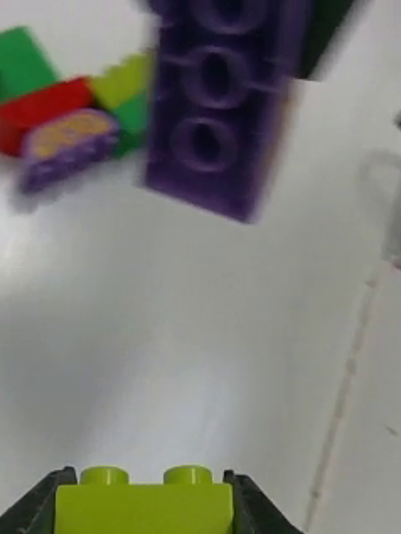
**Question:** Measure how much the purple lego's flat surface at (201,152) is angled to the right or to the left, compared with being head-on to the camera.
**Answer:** left by 26 degrees

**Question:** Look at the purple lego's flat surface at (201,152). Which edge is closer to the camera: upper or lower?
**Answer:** upper

